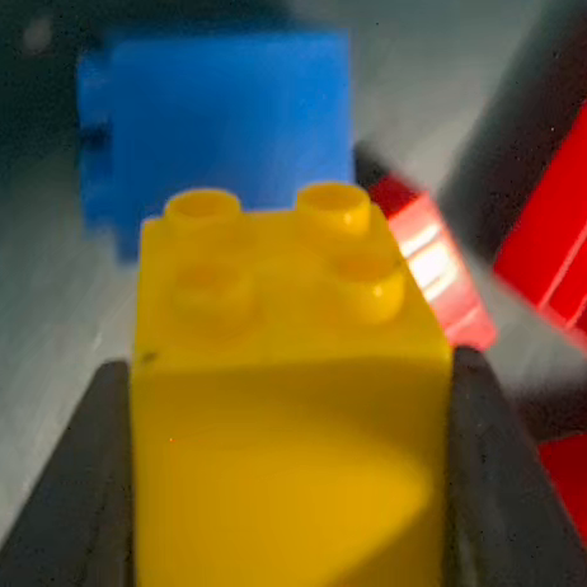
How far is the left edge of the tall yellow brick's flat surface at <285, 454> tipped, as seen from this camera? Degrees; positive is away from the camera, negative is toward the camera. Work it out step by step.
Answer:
Normal (right, down, forward): [0.09, 0.48, -0.87]
Result: -6
